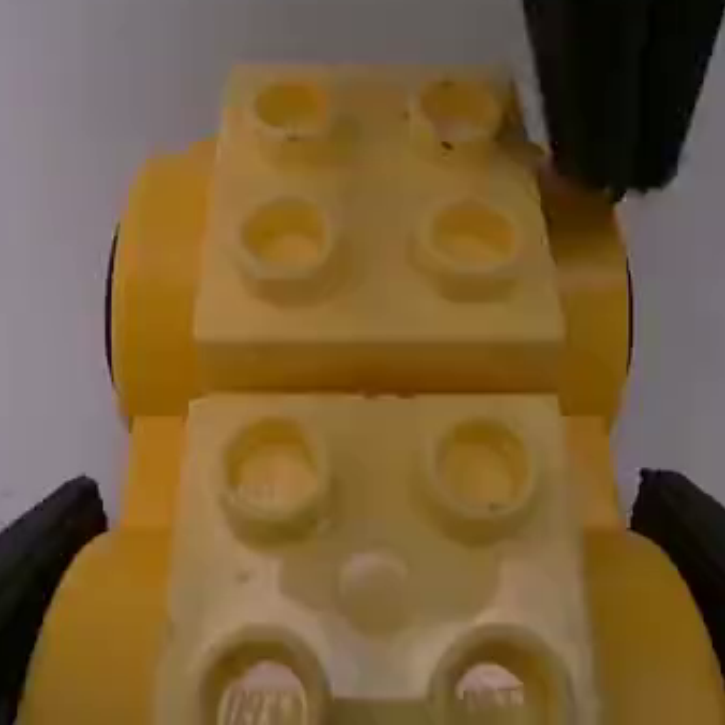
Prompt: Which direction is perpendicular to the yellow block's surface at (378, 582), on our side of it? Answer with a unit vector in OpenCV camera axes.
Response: (0.03, -0.48, -0.88)

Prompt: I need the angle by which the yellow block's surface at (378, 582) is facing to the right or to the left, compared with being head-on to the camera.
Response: 3° to the right.

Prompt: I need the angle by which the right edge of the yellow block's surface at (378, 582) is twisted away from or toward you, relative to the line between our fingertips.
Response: 3° away from me.

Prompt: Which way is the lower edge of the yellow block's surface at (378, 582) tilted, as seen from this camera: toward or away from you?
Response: Toward me.

